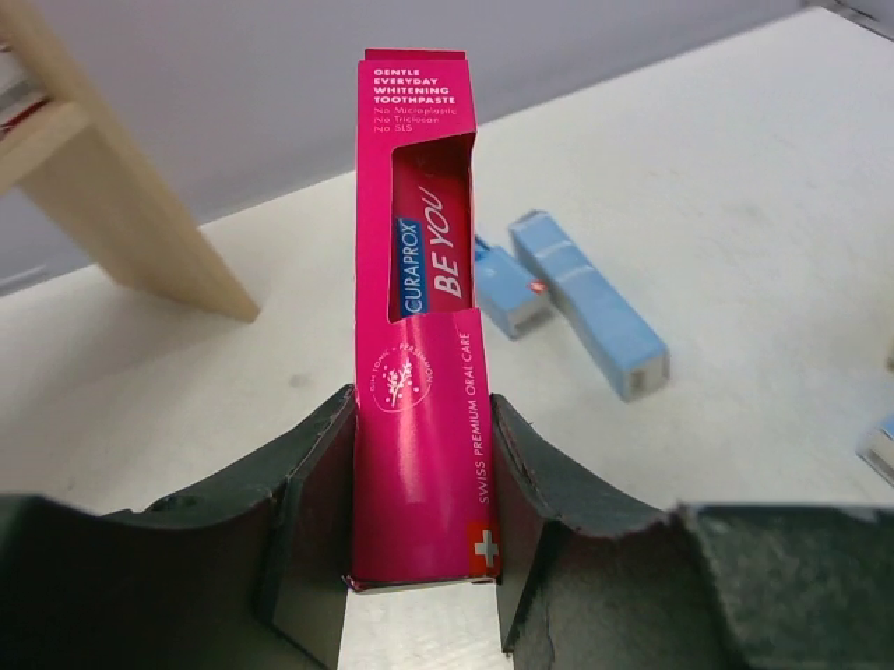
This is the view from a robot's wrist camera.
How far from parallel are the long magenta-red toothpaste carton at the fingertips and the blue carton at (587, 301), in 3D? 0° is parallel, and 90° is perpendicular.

22°.

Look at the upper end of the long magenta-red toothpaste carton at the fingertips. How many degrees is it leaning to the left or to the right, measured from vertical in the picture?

Left by 1°.

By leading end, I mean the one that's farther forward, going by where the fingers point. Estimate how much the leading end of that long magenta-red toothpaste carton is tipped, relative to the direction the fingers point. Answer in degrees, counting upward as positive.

11

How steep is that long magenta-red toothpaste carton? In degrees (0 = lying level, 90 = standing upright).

10°.

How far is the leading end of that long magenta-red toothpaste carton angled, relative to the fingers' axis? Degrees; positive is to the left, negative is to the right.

3

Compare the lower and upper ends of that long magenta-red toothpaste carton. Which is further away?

Upper.

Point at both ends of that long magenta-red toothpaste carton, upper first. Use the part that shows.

(411, 51) and (425, 587)

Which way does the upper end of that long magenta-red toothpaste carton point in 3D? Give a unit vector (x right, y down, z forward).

[-0.05, -0.88, 0.48]

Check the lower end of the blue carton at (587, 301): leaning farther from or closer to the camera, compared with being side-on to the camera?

Closer.

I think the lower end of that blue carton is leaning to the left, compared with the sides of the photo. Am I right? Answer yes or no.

No.

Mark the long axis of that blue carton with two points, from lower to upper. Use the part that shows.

(655, 390) and (522, 216)

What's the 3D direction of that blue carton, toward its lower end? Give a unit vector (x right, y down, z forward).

[0.36, 0.71, -0.61]

